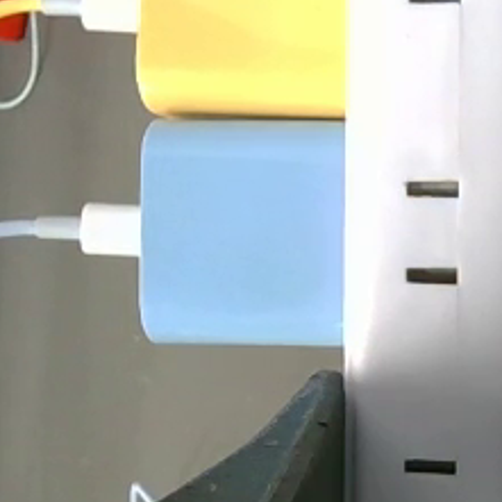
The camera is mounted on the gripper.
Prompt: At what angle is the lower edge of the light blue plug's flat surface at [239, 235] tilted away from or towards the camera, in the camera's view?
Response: 0°.

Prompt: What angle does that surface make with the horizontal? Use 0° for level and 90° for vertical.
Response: 41°.

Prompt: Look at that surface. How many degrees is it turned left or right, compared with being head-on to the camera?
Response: Left by 21°.

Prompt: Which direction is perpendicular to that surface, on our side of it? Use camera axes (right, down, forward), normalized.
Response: [-0.35, 0.02, -0.93]

